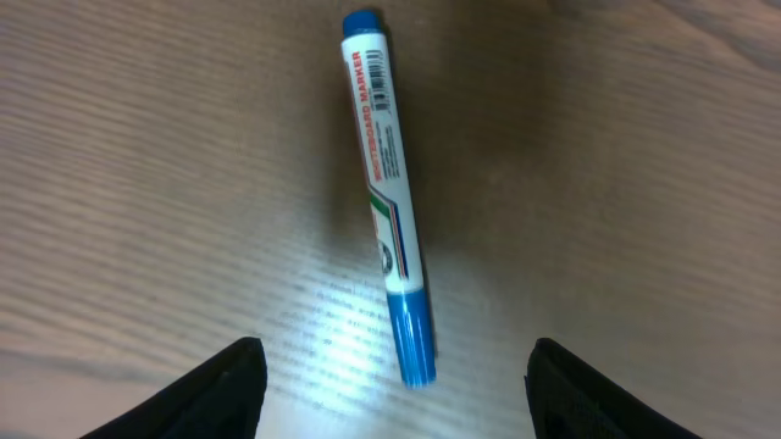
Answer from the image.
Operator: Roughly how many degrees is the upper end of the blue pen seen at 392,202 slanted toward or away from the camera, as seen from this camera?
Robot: 7 degrees toward the camera
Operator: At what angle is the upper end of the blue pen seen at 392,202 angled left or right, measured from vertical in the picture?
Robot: 9 degrees left
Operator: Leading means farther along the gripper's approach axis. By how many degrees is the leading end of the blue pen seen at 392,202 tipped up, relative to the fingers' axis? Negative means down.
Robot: 72
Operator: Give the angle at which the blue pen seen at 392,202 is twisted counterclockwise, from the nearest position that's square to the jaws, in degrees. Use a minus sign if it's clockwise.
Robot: 11
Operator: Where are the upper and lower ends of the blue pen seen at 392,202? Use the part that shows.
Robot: 360,11 and 422,385
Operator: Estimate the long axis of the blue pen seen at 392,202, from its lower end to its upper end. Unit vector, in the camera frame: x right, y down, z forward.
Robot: x=-0.16, y=-0.98, z=-0.14
